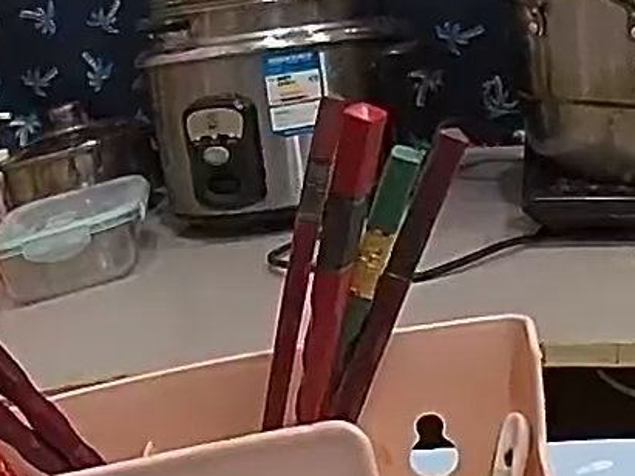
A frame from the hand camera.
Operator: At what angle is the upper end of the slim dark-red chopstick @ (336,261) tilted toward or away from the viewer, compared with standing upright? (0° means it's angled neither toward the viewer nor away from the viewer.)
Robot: 24 deg toward
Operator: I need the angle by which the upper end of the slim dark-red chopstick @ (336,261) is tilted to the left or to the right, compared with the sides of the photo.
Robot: 11 deg right
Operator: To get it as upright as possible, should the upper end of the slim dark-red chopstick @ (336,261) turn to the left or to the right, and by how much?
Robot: turn it 16 deg left
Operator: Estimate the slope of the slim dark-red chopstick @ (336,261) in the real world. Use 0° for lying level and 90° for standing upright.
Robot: 62 deg
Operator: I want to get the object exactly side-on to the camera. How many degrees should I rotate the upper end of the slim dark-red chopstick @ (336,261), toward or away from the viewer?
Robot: turn it 39 deg away from the viewer
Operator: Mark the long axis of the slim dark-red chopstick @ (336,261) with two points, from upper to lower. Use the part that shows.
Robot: (368,103) and (307,422)
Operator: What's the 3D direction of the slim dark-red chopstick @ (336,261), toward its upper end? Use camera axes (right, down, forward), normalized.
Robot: x=0.12, y=-0.80, z=-0.59
